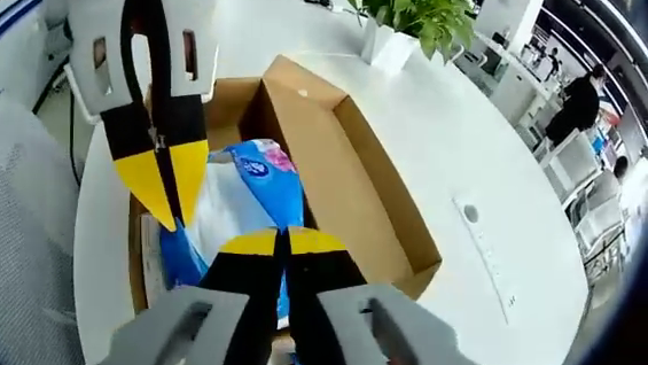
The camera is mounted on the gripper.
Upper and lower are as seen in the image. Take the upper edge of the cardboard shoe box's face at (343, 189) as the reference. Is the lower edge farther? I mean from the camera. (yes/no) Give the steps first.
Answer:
Normal (right, down, forward): [0.69, -0.53, -0.50]
Result: No.
